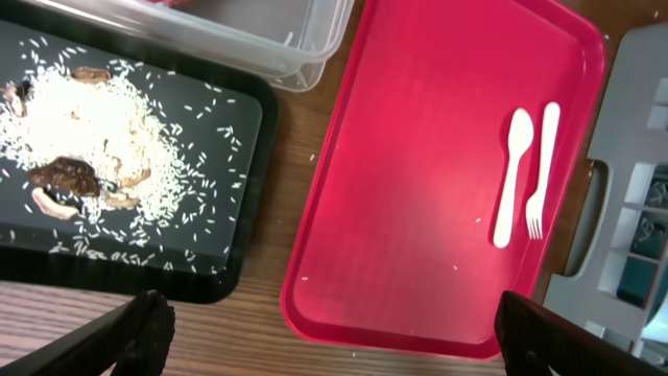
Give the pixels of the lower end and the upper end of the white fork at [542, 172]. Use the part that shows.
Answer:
[531, 238] and [555, 102]
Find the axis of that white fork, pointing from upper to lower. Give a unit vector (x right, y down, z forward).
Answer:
(-0.11, 0.99, 0.10)
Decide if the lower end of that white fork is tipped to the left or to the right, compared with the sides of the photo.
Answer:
Left
